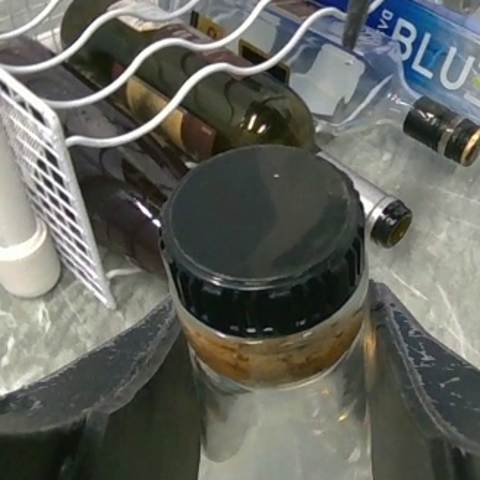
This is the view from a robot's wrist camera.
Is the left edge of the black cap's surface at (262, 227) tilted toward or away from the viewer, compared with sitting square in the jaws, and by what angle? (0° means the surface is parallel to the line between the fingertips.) Away by 4 degrees
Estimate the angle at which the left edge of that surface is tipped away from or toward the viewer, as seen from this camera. Away by 10 degrees
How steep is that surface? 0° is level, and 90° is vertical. 8 degrees
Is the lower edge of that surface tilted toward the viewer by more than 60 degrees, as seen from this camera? Nope
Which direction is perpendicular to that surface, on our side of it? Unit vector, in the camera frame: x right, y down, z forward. [-0.16, -0.64, -0.75]
